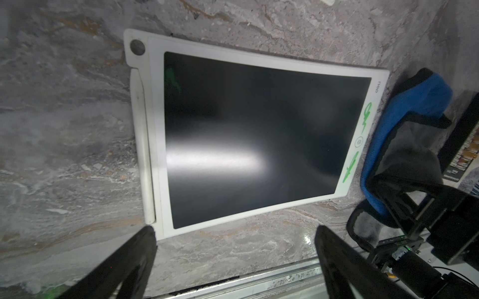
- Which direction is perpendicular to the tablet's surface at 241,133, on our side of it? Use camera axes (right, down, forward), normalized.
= x=0.35, y=0.39, z=-0.85
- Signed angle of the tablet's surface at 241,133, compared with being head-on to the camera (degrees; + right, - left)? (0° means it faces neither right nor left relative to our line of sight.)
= 22
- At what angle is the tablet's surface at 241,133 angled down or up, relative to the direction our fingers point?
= 4 degrees up
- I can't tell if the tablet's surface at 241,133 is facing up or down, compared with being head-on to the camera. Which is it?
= Down
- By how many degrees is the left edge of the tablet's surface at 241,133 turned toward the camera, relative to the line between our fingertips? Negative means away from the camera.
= 19
